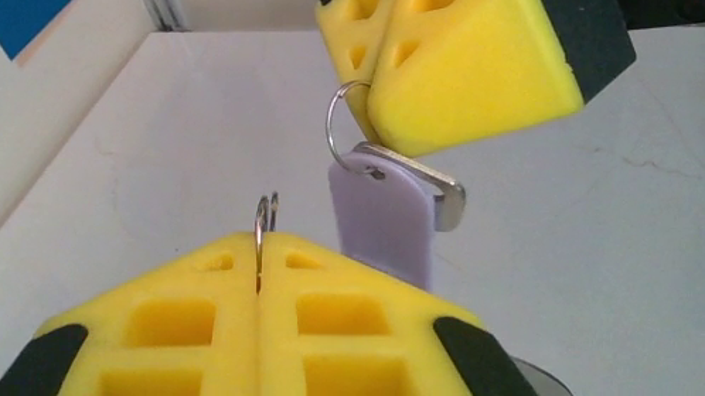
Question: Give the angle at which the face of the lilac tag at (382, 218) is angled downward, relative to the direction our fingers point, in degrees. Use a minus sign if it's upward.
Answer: 5

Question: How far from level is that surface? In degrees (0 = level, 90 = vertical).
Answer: 77 deg

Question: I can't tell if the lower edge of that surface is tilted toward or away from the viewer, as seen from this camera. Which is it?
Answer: Away

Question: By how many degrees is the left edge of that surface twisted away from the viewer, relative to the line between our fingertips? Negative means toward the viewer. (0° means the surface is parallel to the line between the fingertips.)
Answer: 36

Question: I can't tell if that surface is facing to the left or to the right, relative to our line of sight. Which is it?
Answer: Left

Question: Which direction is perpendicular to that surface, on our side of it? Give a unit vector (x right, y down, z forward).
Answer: x=-0.48, y=0.59, z=-0.65

